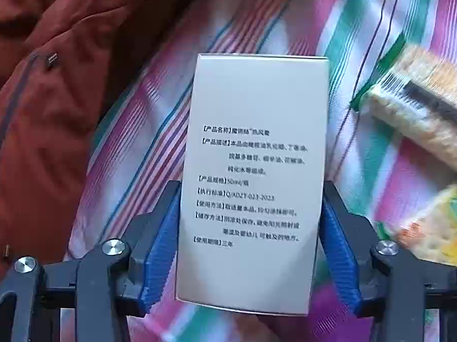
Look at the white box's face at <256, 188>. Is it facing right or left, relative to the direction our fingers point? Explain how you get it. Normal (right, down, forward): (-0.20, -0.05, -0.98)
Fingers: (0.05, -0.46, 0.89)
Result: Left.
